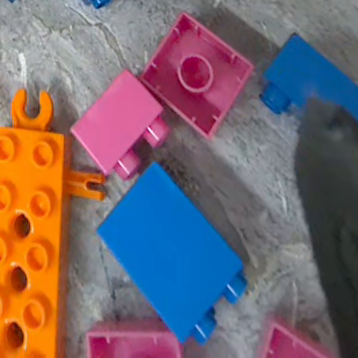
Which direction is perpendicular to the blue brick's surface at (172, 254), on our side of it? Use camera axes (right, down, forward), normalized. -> x=-0.04, y=0.01, z=-1.00
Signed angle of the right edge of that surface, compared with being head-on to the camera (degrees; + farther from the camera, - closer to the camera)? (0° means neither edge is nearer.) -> -3
